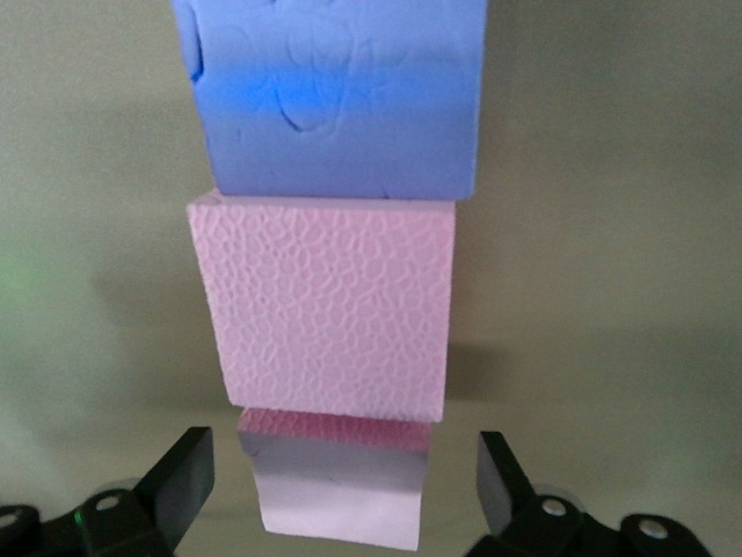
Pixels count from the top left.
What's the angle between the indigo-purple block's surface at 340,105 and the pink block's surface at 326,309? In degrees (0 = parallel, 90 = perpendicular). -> 3°
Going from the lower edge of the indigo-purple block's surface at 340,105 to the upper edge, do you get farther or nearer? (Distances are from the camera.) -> nearer
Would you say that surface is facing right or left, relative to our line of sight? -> left
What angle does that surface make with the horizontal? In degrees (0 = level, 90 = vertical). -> 1°
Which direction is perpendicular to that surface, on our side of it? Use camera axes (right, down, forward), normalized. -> (-0.12, 0.52, -0.85)
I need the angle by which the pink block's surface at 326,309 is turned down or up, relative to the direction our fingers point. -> 25° down
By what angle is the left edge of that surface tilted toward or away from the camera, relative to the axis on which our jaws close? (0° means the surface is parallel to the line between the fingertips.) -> 8° away
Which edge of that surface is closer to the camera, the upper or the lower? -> upper
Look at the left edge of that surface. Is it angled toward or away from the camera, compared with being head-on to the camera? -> away
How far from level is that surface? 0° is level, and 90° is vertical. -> 3°
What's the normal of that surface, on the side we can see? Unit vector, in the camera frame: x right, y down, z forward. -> (-0.14, 0.48, -0.86)
